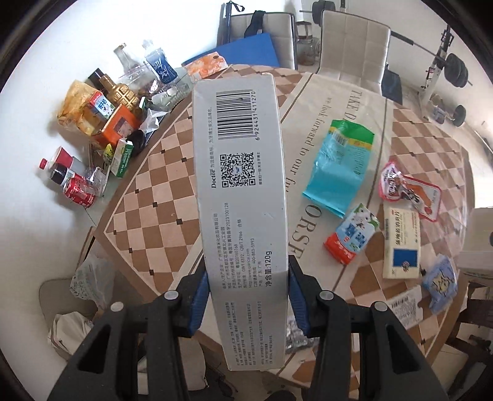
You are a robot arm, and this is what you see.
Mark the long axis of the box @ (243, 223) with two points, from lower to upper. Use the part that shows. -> (256, 370) and (234, 75)
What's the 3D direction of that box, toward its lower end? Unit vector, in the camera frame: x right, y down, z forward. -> (0.07, 0.99, 0.07)
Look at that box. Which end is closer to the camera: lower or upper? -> Upper.
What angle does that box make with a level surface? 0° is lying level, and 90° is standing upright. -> 26 degrees.
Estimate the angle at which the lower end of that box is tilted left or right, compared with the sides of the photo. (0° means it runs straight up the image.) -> 4 degrees right.
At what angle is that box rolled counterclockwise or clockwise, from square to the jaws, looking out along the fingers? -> 4 degrees counterclockwise.
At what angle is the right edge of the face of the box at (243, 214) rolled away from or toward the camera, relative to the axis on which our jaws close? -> 0 degrees.
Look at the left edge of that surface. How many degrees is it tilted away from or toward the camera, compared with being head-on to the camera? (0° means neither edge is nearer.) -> 0 degrees.
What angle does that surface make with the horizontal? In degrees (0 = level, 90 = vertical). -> 29 degrees.
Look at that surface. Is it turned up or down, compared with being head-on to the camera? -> Down.
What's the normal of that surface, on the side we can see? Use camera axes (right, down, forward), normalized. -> (0.01, 0.07, -1.00)
